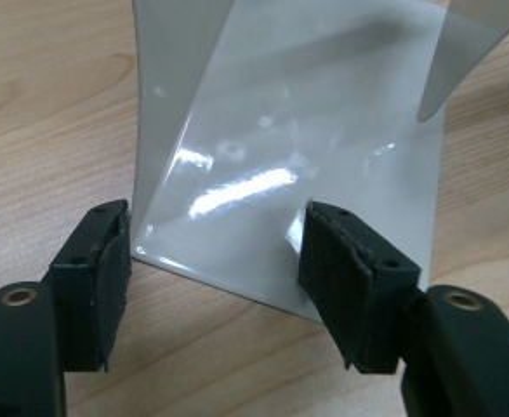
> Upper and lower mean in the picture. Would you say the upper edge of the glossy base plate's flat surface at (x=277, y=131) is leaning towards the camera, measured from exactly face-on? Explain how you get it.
Normal (right, down, forward): (0.20, -0.38, -0.90)
Result: Nope.
